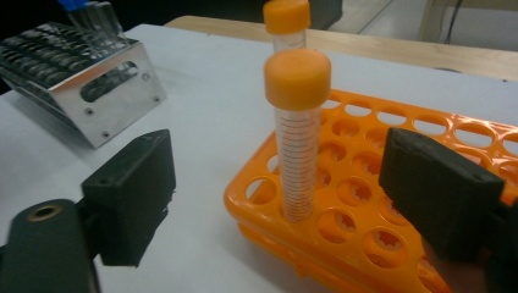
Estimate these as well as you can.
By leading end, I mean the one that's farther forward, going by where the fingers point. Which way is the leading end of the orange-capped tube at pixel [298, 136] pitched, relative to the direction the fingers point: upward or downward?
Downward
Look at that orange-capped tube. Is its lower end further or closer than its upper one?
Further
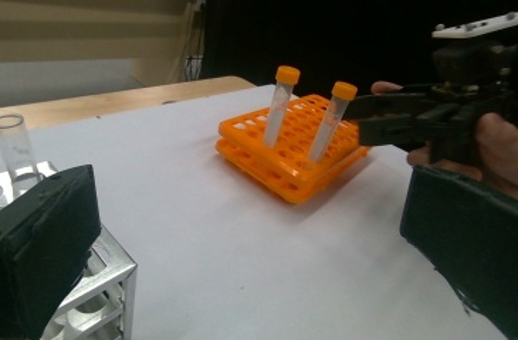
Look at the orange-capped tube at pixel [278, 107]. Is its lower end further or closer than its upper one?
Further
